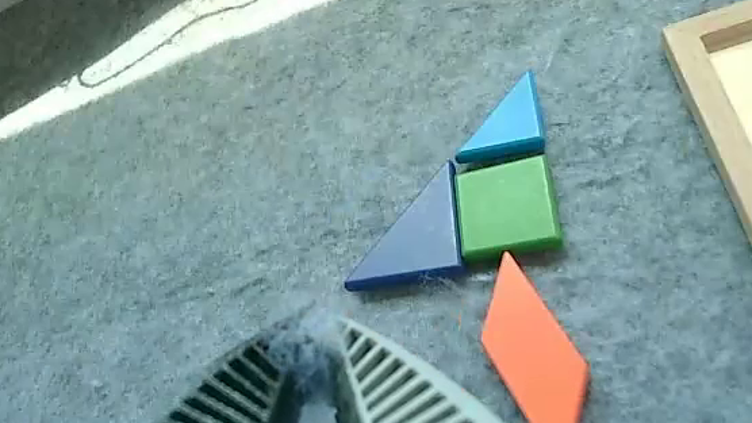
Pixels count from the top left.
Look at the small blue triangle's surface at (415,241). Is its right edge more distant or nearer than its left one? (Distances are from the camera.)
Nearer

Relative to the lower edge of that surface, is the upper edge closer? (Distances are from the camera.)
No

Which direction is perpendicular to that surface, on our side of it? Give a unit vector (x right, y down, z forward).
x=-0.37, y=-0.46, z=-0.81

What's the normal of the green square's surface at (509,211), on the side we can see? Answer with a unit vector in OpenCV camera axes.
x=-0.37, y=-0.40, z=-0.84

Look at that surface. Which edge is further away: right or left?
The left edge

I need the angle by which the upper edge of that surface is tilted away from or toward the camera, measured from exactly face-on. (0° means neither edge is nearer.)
24° away from the camera

